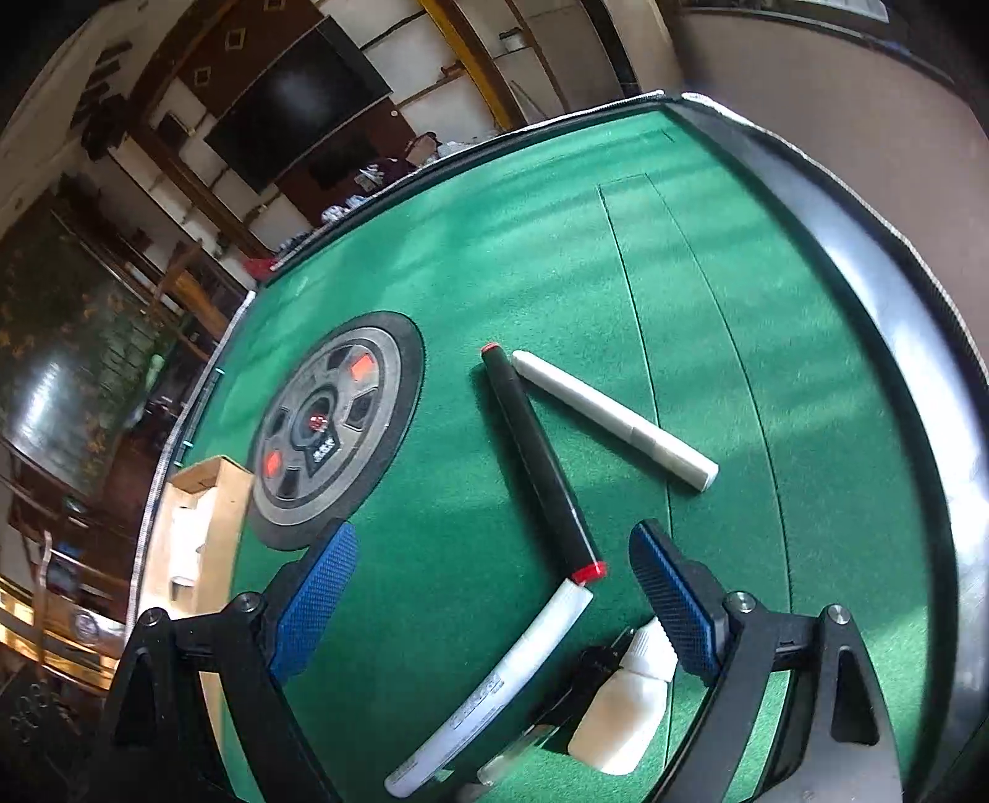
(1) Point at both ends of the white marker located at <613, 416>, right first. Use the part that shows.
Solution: <713, 481> and <510, 355>
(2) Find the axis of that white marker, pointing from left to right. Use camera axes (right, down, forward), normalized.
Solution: x=0.60, y=0.44, z=-0.66
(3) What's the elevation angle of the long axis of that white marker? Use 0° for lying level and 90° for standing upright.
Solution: 1°
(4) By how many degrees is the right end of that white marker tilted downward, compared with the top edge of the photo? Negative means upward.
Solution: 32
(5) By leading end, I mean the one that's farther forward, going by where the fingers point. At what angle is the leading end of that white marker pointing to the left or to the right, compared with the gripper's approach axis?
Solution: 39° left
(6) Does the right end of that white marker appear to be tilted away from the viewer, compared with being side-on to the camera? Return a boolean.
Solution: false
